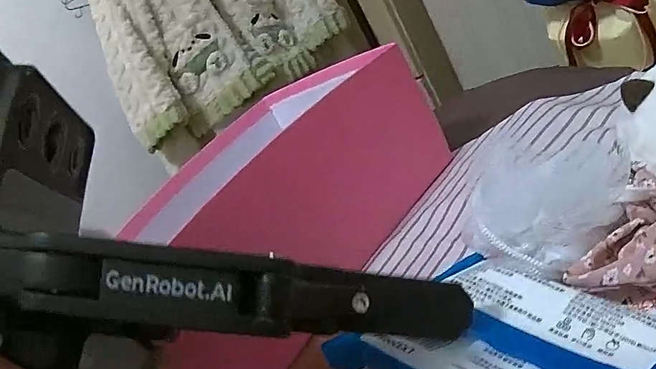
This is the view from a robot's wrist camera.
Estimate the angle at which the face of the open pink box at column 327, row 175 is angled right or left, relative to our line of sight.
37° right
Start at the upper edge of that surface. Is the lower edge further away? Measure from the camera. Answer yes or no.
no
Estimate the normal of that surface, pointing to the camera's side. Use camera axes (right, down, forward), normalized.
x=0.59, y=-0.11, z=-0.80
